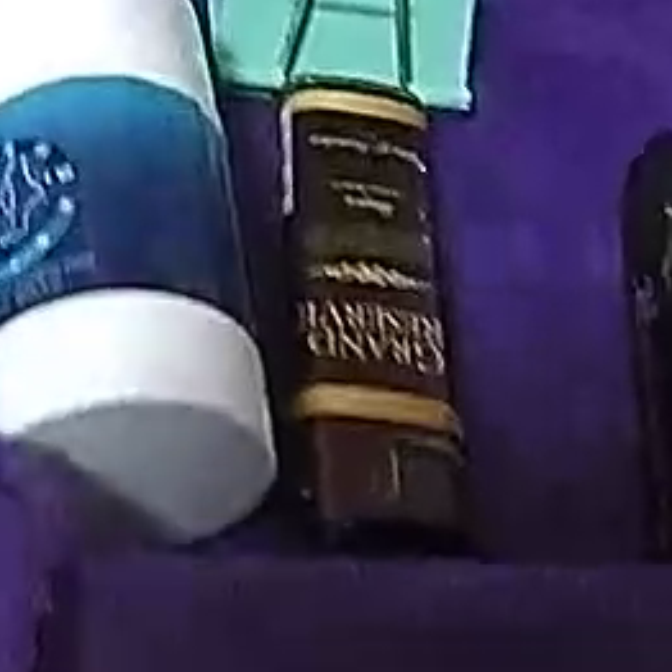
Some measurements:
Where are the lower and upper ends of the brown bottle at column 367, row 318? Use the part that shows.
column 391, row 557 and column 339, row 80
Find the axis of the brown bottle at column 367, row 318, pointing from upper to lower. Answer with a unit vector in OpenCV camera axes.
x=0.07, y=0.80, z=-0.59
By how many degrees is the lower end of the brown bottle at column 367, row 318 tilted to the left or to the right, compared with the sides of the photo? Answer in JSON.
{"direction": "right", "degrees": 6}
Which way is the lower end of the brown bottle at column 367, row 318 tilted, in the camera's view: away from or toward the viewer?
Toward.
